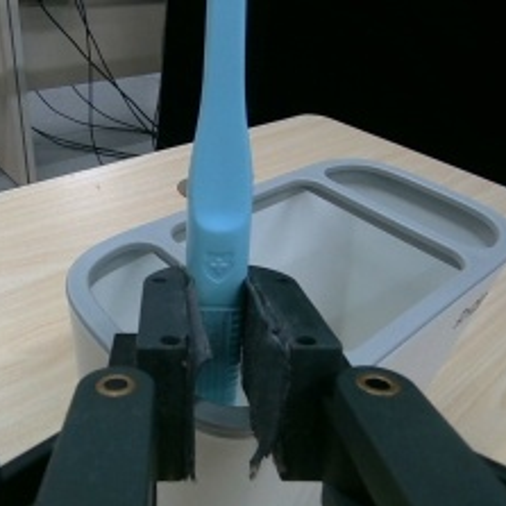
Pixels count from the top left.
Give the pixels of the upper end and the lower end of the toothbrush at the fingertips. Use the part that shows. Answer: (225, 0) and (217, 402)
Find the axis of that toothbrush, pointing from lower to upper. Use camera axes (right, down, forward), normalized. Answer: (0.04, -0.97, -0.25)
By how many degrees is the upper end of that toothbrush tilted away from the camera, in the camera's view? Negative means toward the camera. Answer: -11
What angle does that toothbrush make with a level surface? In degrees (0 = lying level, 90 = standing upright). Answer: 70°
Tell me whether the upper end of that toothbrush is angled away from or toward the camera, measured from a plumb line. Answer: away
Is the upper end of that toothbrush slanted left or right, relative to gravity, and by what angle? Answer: 7° left
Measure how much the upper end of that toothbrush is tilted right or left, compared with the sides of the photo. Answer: 1° right
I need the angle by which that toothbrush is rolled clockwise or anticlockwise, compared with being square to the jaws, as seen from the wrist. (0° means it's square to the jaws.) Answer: 0°
